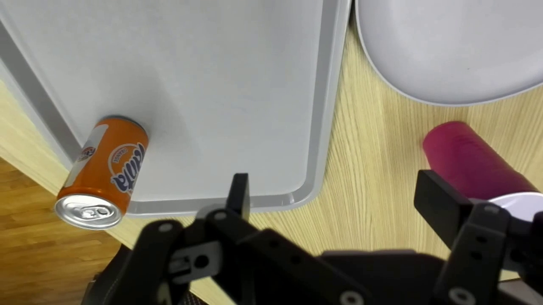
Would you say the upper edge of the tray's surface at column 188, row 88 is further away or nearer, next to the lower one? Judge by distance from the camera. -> nearer
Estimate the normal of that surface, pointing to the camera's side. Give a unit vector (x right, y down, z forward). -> (0.05, 0.72, -0.70)
